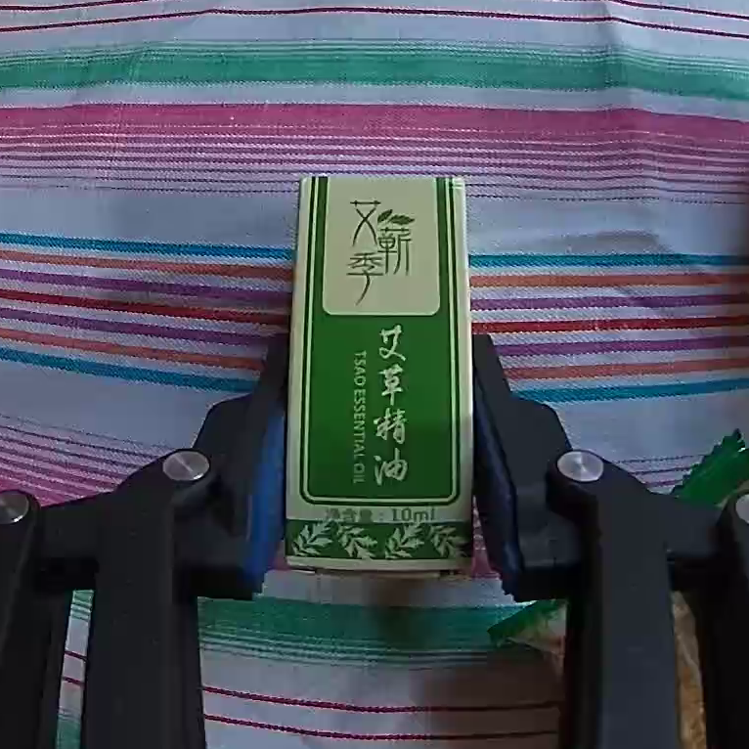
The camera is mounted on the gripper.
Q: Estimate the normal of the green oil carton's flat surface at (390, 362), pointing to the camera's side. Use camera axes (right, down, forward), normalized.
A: x=-0.04, y=-0.12, z=-0.99
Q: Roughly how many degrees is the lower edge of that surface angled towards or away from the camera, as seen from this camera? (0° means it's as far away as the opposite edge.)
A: 8 degrees towards the camera
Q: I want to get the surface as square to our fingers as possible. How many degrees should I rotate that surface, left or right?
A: turn it 3 degrees right
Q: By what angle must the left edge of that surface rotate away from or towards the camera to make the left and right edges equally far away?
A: turn it 1 degree towards the camera
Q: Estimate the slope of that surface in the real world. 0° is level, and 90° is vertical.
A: 2 degrees
